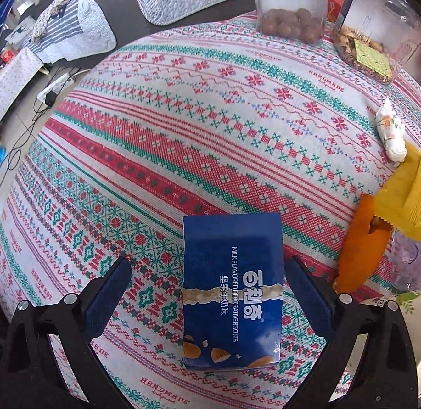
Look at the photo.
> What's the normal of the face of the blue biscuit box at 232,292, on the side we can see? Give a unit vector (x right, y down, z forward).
(-0.06, -0.29, -0.95)
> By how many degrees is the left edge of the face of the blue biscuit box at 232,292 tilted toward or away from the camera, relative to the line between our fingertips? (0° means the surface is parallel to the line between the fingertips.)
4° away from the camera
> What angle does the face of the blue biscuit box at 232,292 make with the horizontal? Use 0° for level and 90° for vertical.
3°
